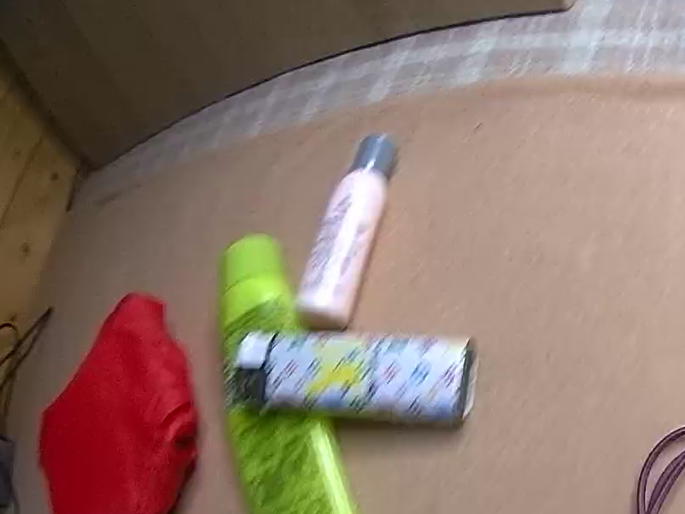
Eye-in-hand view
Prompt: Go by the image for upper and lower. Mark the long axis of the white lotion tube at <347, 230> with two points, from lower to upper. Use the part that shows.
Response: <318, 328> and <384, 135>

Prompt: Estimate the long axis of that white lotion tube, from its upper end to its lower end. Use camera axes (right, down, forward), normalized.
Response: x=-0.26, y=0.87, z=-0.43

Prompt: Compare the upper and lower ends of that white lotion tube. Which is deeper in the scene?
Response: upper

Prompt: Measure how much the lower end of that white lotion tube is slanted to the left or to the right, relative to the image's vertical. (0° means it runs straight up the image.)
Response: left by 19 deg

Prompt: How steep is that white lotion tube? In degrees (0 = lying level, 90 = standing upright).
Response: 2 deg

